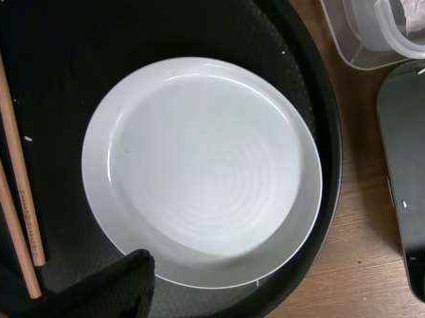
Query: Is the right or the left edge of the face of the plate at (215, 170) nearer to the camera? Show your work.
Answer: Normal (right, down, forward): (-0.27, 0.26, -0.93)
Result: Right
